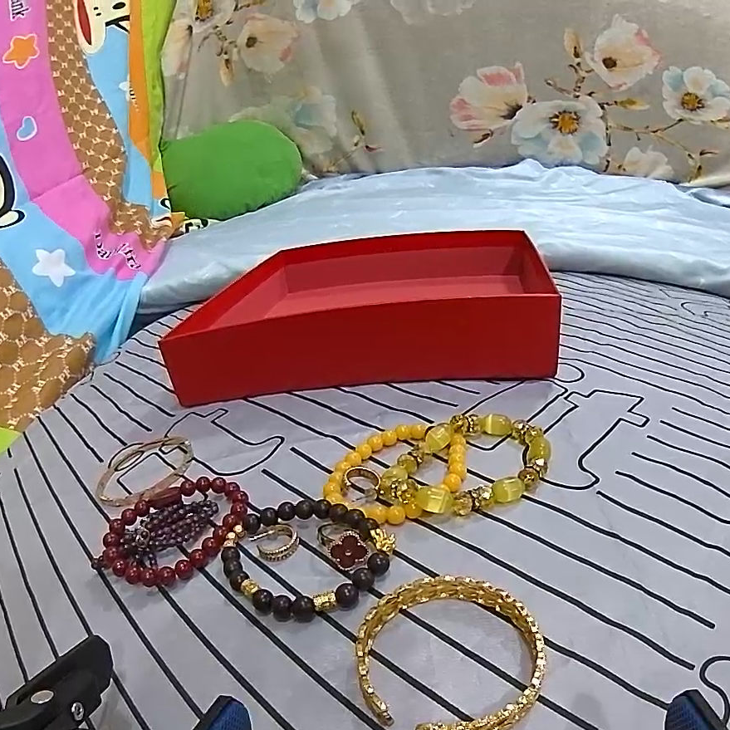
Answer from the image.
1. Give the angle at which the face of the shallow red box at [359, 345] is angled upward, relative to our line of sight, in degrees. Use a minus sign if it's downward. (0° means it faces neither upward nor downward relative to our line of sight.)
-25
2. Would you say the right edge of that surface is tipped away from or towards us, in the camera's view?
towards us
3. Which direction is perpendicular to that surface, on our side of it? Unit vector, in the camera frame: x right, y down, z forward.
[-0.16, 0.45, -0.88]
